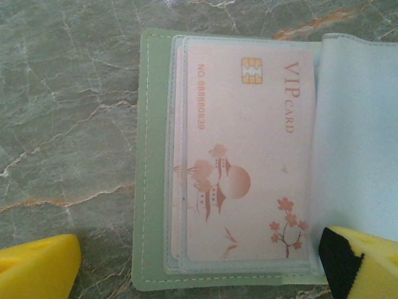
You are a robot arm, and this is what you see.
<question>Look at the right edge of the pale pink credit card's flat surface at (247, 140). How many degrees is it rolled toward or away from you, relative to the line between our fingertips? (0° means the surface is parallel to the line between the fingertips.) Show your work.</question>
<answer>Normal (right, down, forward): (0.03, -0.13, -0.99)
Line between the fingertips: (1.00, -0.02, -0.01)
Result: 3 degrees away</answer>
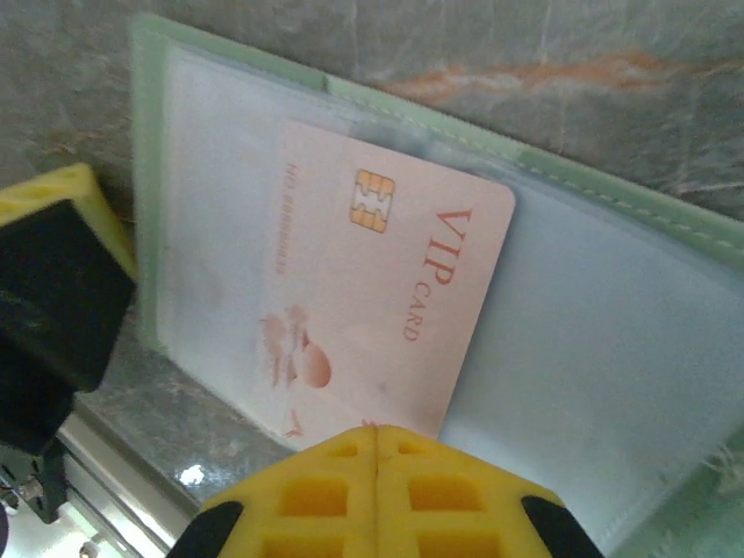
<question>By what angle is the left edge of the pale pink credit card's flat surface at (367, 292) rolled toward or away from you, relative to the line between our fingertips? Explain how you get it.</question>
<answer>Normal (right, down, forward): (-0.52, 0.29, -0.80)
Line between the fingertips: (1.00, 0.00, -0.01)
Result: 31 degrees away</answer>
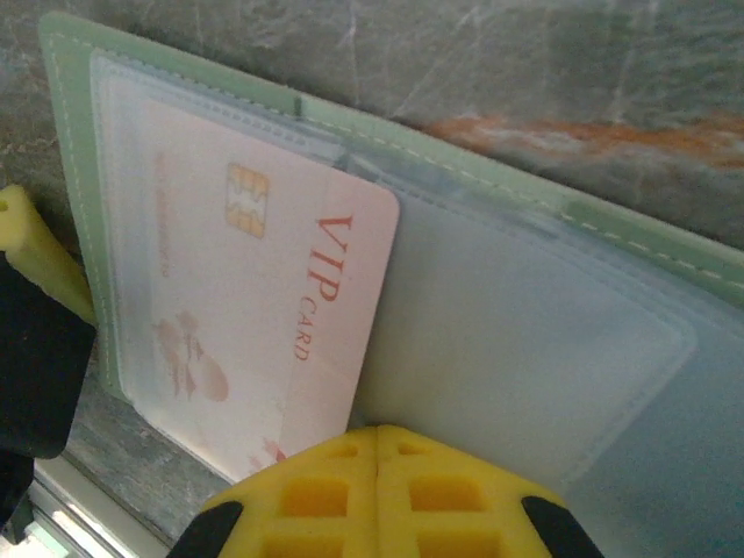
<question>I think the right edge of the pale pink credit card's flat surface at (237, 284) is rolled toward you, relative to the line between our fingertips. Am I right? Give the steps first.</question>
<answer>Normal (right, down, forward): (-0.46, 0.37, -0.81)
Line between the fingertips: (1.00, 0.00, -0.01)
Result: Yes</answer>
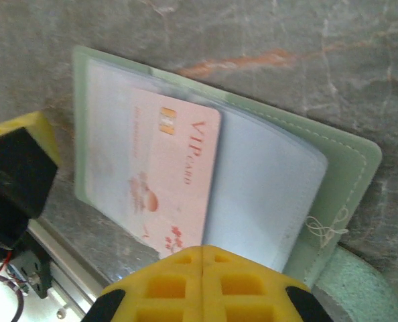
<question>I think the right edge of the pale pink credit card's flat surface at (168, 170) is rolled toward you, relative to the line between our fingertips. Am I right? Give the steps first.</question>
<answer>Normal (right, down, forward): (-0.61, 0.21, -0.77)
Line between the fingertips: (1.00, 0.00, -0.01)
Result: Yes</answer>
